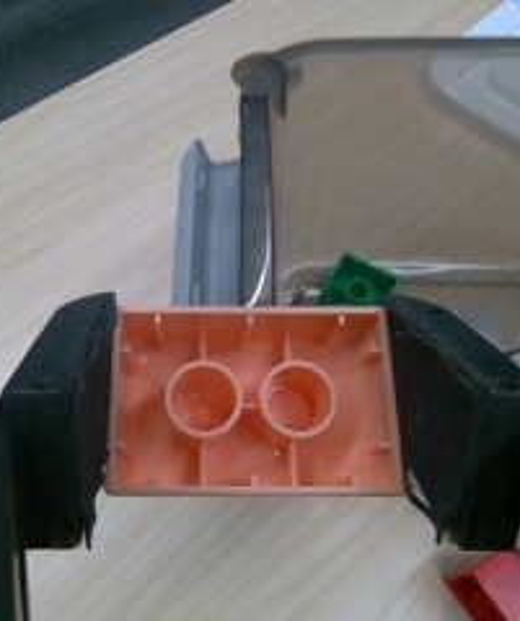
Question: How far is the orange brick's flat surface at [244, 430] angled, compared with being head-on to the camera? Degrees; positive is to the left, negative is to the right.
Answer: -2

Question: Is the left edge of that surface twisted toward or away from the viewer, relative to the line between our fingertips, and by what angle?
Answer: Away by 2 deg

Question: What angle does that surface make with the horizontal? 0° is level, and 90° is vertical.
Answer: 9 deg

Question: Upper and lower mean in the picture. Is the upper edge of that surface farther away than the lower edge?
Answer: Yes

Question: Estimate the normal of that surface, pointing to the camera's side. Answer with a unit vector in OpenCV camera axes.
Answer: x=0.06, y=-0.36, z=-0.93

